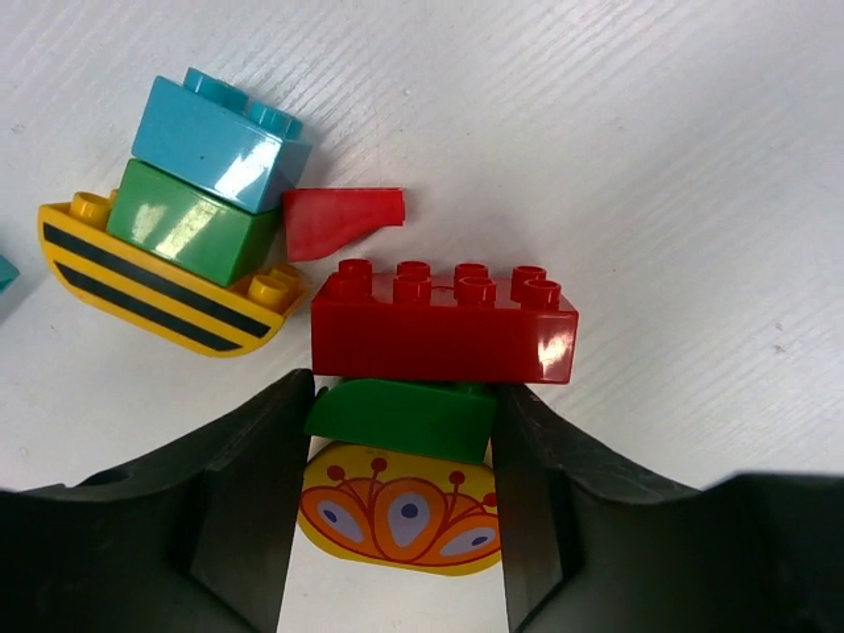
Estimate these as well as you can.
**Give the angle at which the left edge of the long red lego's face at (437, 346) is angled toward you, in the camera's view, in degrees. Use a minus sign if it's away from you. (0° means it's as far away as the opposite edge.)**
3

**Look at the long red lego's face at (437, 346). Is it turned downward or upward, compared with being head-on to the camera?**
Downward

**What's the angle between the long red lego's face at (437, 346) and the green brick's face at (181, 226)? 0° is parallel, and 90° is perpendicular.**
1 degree

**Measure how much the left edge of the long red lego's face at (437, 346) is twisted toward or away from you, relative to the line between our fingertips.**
1 degree toward me

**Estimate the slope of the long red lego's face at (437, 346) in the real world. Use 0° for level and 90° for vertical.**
2 degrees

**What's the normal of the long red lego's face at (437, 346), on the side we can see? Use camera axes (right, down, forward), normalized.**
[0.03, 0.26, -0.97]

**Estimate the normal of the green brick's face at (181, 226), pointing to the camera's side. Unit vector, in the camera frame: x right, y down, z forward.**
[0.00, 0.27, -0.96]

